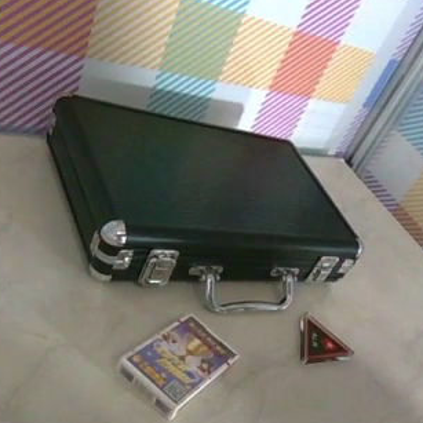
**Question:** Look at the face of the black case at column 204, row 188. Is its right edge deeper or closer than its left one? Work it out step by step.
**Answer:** Normal (right, down, forward): (0.38, -0.75, -0.54)
Result: Deeper.

